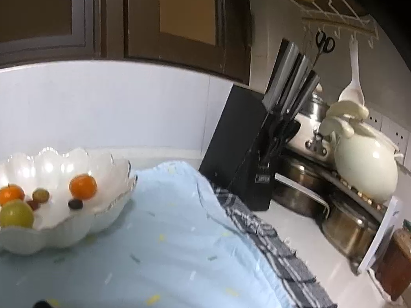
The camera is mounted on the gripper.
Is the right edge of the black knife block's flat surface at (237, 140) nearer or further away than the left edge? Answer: Nearer
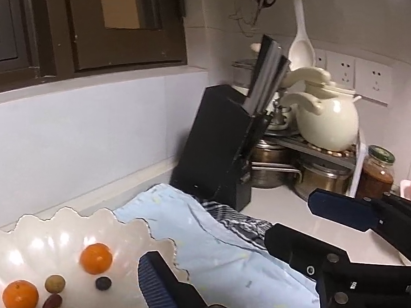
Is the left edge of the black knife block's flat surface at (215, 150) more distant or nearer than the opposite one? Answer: More distant
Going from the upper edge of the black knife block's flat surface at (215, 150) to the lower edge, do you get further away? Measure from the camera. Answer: Yes
